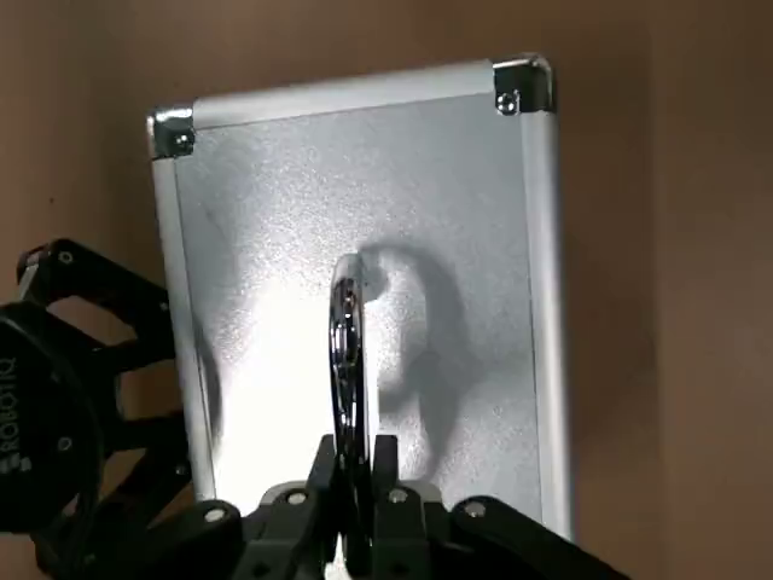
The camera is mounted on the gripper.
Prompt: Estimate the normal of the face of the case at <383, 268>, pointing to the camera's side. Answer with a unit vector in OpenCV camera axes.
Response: x=-0.10, y=0.10, z=-0.99

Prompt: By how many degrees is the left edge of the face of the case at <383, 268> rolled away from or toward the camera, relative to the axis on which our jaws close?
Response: Away by 5 degrees

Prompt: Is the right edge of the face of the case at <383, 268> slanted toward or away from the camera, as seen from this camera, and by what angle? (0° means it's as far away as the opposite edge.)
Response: Toward by 6 degrees

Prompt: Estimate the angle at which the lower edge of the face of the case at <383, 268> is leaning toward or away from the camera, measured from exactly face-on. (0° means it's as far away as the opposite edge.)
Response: Away by 3 degrees

